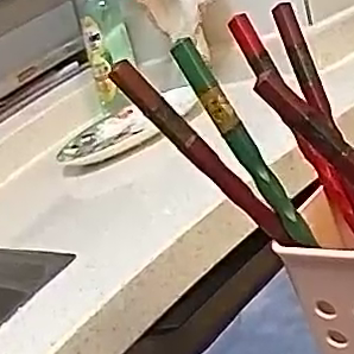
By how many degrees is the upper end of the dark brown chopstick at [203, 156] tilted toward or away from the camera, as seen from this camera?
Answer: 18 deg toward
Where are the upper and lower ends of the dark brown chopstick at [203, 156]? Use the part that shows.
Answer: [115, 64] and [295, 247]
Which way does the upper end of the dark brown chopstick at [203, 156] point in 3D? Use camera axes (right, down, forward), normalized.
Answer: (-0.71, -0.64, -0.29)
